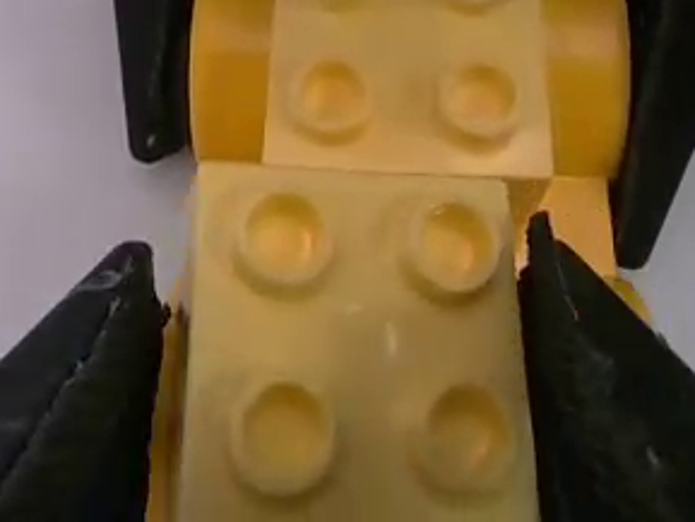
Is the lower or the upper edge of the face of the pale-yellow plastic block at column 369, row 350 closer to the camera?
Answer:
Lower.
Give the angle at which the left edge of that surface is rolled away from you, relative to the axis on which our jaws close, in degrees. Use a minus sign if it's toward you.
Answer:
-1
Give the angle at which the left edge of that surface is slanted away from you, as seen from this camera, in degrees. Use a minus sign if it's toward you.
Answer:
-3
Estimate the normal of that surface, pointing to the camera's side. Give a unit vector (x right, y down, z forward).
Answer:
(0.02, -0.24, -0.97)
